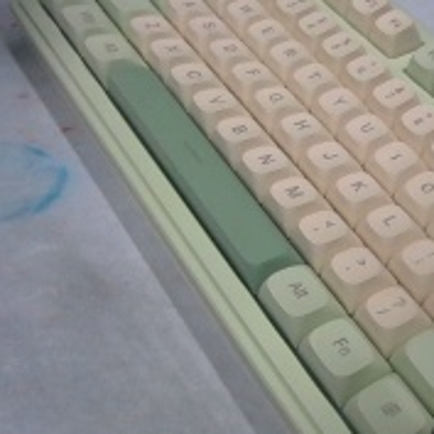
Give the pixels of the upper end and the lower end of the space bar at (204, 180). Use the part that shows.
(119, 62) and (275, 278)
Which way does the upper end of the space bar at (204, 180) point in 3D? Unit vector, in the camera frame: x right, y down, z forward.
x=-0.38, y=-0.61, z=0.69
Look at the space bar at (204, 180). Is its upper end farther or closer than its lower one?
farther
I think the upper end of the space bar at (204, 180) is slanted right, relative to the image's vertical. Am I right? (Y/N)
N
